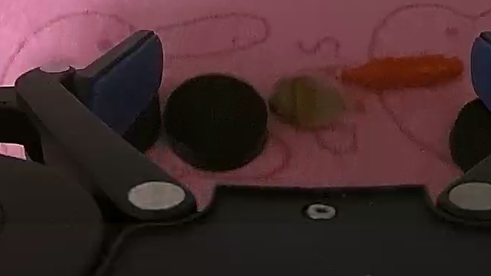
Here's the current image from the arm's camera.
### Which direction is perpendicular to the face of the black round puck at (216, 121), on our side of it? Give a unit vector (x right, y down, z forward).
(0.00, -0.53, -0.85)

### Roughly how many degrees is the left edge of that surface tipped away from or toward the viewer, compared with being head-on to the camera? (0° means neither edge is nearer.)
Away by 2°

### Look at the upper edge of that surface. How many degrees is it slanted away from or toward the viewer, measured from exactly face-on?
Away by 34°

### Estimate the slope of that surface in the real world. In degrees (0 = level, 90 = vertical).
2°

